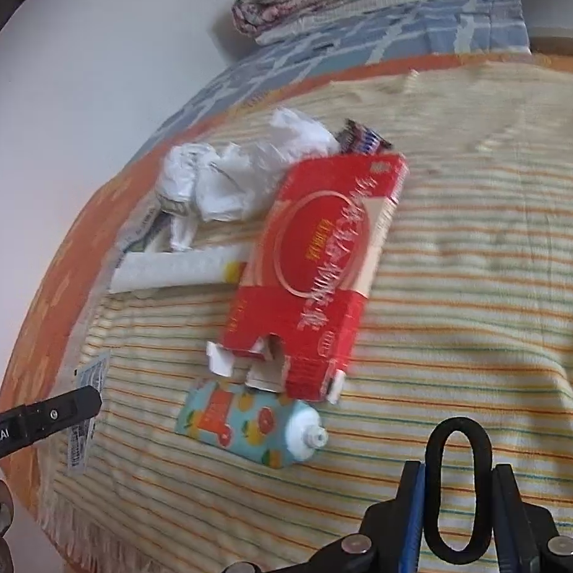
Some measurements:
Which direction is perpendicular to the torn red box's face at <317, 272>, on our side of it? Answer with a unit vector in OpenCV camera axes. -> [-0.48, -0.49, -0.73]
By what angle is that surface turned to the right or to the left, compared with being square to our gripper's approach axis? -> to the left by 7 degrees
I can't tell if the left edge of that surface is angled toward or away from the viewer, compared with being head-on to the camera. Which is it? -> away from the viewer
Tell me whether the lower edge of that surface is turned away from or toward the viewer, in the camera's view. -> toward the viewer
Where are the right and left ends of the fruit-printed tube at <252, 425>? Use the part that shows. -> <325, 444> and <180, 403>
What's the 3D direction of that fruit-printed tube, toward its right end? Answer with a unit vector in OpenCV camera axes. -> [0.74, -0.01, -0.67]
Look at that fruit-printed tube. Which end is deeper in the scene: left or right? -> the left end
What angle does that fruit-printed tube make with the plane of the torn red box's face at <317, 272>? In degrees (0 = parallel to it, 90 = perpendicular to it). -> 8 degrees
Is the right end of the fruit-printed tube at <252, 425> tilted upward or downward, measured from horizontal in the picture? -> downward
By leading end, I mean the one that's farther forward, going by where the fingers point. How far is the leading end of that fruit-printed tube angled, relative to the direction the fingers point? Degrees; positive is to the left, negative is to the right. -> 72
